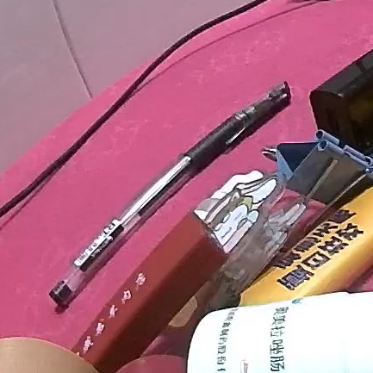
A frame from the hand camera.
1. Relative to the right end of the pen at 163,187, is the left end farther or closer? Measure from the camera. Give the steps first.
Ends: left 54,302; right 288,88
Axis, right to left (right, down, forward): x=-0.73, y=0.61, z=-0.31
Result: Closer
